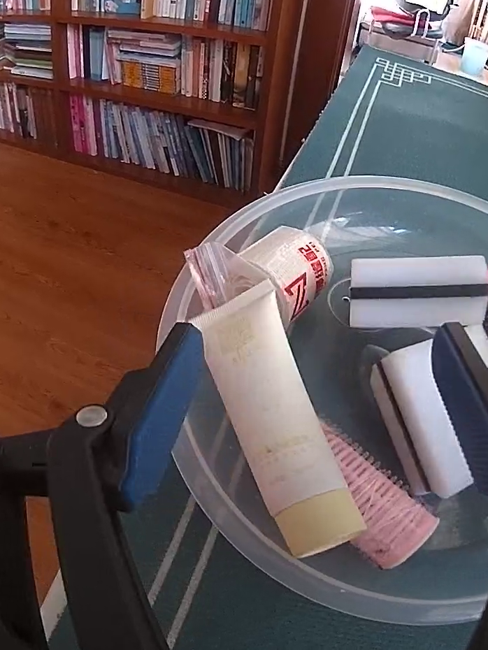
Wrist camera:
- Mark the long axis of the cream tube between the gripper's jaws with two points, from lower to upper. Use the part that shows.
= (328,549) and (229,293)
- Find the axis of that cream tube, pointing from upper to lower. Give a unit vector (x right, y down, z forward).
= [0.29, 0.86, -0.42]
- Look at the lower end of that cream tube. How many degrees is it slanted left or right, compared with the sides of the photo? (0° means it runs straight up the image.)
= 21° right.
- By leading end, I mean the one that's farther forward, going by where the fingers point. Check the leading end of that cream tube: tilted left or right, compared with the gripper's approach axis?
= Left.
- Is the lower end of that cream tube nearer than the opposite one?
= Yes.
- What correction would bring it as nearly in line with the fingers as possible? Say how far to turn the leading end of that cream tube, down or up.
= Turn it 37° down.
